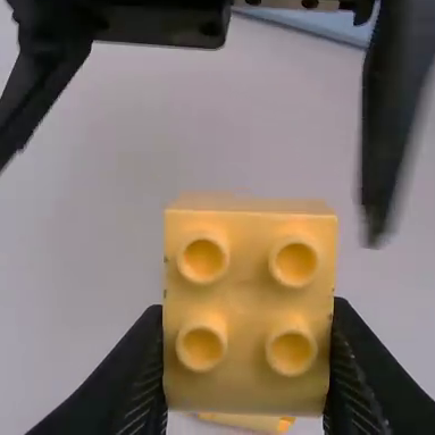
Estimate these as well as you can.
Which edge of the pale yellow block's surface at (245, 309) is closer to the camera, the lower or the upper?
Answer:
upper
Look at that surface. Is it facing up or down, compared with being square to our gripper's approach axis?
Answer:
up
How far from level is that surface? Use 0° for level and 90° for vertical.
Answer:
42°
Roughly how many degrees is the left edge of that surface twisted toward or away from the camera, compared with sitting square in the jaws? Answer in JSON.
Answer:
{"direction": "away", "degrees": 1}
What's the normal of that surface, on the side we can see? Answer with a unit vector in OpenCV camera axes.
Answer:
[-0.07, 0.16, -0.98]
